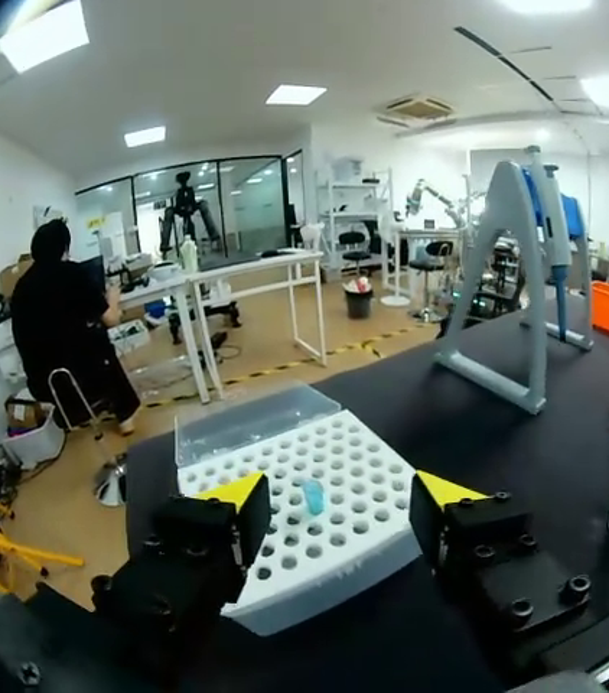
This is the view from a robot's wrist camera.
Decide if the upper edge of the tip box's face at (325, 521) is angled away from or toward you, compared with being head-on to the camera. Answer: Away from me.
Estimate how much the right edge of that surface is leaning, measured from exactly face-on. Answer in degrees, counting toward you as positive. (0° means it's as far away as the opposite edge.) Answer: 4
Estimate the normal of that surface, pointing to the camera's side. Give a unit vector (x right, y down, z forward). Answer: x=-0.08, y=-0.91, z=-0.40
